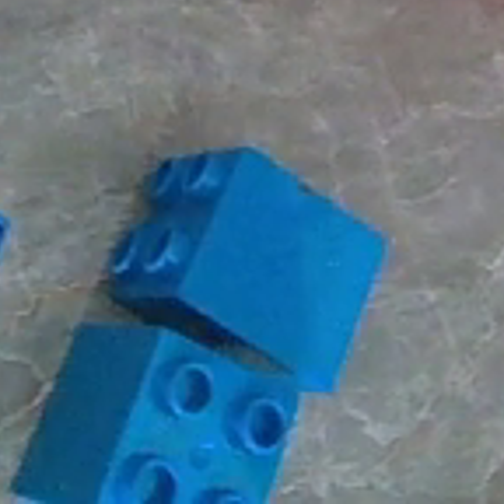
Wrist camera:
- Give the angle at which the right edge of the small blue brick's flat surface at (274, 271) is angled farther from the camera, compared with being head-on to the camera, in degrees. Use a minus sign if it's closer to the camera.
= 31
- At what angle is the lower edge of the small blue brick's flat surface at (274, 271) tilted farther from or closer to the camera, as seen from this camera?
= closer to the camera by 1°
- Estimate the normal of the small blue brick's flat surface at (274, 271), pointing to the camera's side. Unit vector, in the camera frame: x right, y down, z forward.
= (0.50, -0.02, -0.87)
